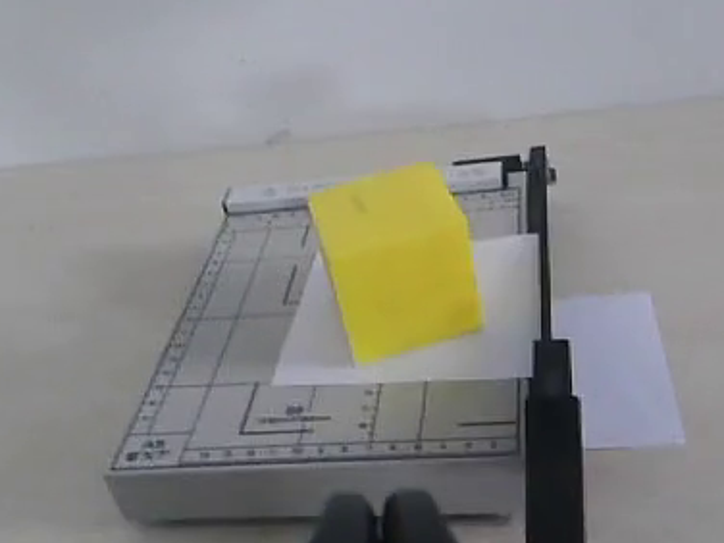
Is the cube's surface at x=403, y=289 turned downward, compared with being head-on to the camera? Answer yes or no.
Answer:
yes
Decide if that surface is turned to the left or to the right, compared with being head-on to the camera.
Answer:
right
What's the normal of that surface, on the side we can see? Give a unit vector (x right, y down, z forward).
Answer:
(0.23, 0.50, -0.83)
